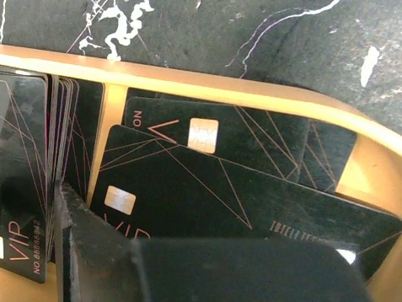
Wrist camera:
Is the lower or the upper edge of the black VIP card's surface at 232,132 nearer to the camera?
the upper edge
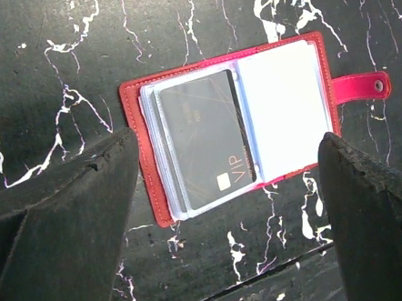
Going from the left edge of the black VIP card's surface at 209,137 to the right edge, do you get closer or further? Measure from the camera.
further
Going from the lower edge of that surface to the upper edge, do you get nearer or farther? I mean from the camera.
nearer
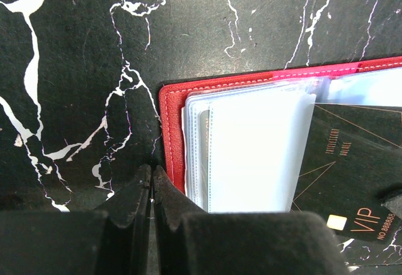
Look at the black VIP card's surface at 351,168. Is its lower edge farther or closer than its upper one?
farther
